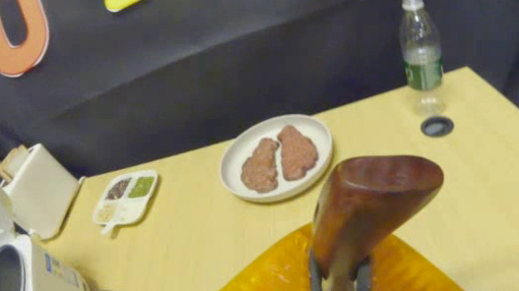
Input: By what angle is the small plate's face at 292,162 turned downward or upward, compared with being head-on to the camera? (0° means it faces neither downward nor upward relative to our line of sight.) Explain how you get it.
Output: Normal (right, down, forward): (-0.42, -0.67, -0.61)
Result: 42 deg upward.
